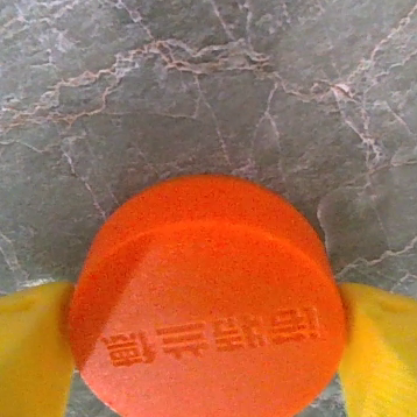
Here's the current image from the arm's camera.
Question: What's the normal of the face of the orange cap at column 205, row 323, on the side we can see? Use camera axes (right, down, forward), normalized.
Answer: x=-0.01, y=0.44, z=-0.90

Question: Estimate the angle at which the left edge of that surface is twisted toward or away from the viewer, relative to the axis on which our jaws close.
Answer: 1° away

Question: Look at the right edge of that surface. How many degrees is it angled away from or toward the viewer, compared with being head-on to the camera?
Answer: 1° toward

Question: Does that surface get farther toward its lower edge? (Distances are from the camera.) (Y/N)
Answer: Y

